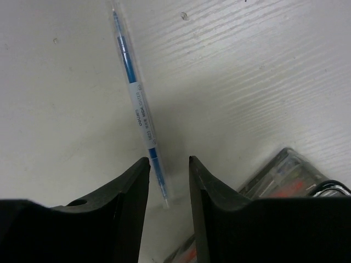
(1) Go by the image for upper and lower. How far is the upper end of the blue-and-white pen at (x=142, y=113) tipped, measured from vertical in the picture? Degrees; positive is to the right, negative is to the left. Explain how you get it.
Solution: Ends: upper (x=112, y=9); lower (x=168, y=206)
Result: -16
